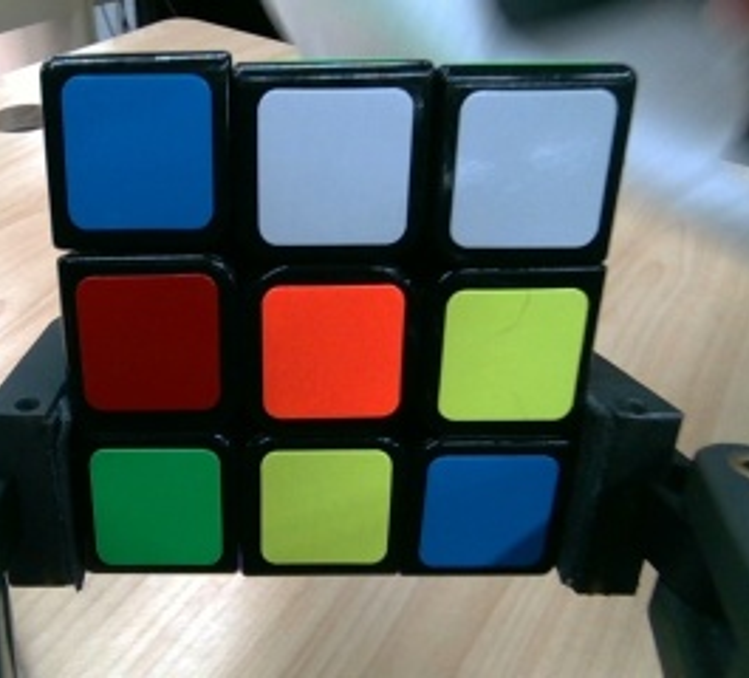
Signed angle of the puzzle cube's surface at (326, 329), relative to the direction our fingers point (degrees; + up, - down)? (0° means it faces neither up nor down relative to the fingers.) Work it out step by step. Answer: Normal (right, down, forward): (0.19, 0.27, -0.94)
Fingers: (-0.21, -0.30, 0.93)
Result: 2
